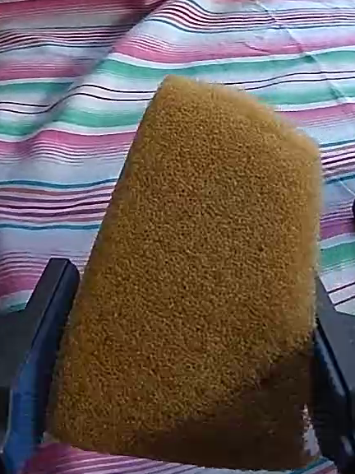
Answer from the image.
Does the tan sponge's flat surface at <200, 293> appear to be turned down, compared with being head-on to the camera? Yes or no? No
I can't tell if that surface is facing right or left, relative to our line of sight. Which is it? Right
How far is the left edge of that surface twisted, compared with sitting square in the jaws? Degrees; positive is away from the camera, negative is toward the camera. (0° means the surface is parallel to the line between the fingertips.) -5
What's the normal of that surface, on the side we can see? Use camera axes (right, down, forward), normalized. [0.10, -0.36, -0.93]
